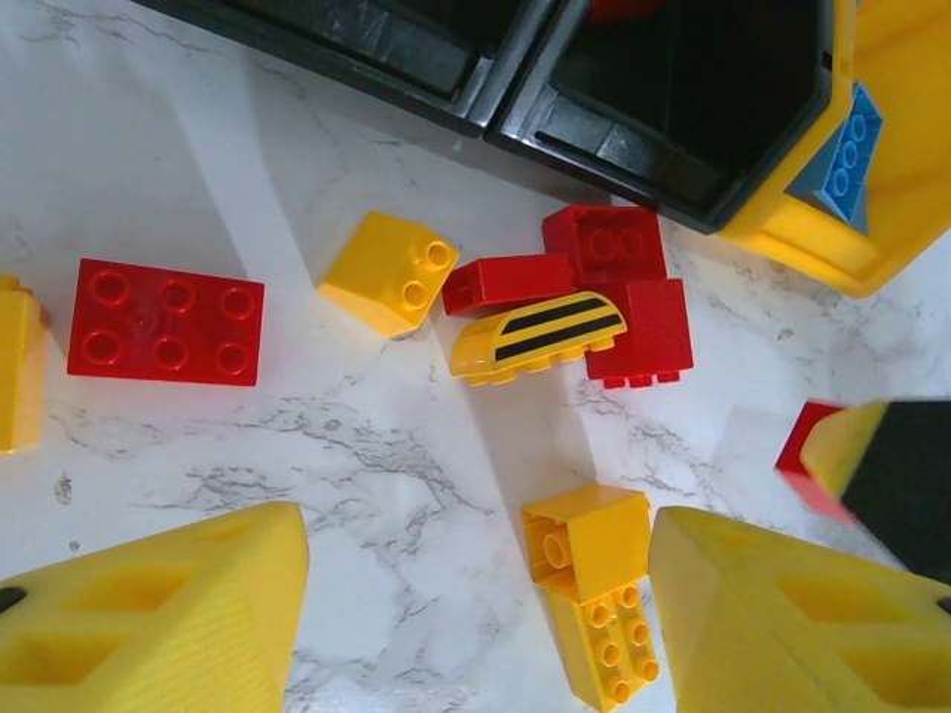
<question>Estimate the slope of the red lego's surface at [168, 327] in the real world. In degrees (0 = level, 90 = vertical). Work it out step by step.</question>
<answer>Normal (right, down, forward): x=0.46, y=-0.09, z=-0.88
Up: x=0.47, y=-0.07, z=-0.88
Result: 1 deg</answer>
